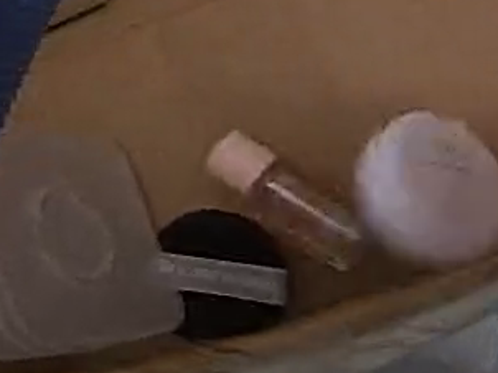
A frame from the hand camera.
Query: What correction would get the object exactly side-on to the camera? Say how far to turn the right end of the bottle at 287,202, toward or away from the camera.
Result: Turn it away from the camera by 2 degrees
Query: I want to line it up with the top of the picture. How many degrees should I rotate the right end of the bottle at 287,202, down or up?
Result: Turn it up by 39 degrees
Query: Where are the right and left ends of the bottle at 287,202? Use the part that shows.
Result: 359,258 and 216,142
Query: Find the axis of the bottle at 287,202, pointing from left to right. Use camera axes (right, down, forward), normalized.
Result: x=0.74, y=0.67, z=-0.07
